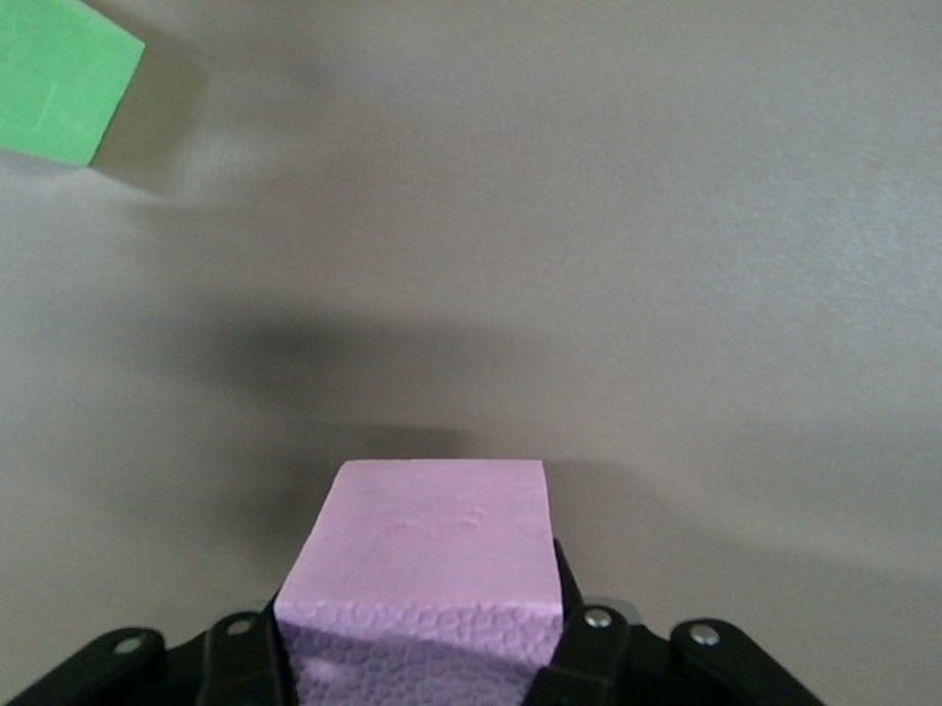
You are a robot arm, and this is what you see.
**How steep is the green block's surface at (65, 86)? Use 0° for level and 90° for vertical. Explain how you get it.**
Normal (right, down, forward): (0.81, 0.56, -0.15)
Up: (-0.21, 0.08, -0.97)
Result: 89 degrees

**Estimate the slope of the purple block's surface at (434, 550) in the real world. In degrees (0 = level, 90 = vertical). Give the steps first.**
Normal (right, down, forward): (-0.04, -0.96, -0.26)
Up: (-0.21, 0.08, -0.97)
Result: 79 degrees

